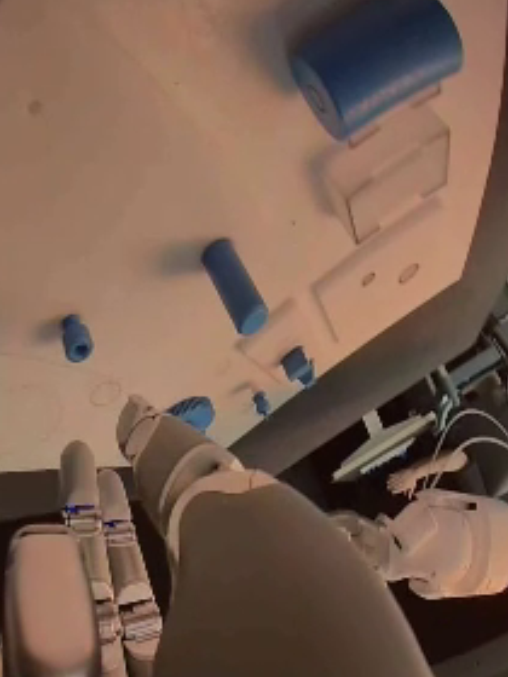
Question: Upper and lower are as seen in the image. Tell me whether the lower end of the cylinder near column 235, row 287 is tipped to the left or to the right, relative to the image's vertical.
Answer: Right.

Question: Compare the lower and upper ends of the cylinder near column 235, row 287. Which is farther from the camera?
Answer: Upper.

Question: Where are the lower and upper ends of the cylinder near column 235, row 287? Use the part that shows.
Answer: column 259, row 329 and column 209, row 245

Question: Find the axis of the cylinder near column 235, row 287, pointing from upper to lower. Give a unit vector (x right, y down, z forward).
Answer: [0.50, 0.76, -0.42]

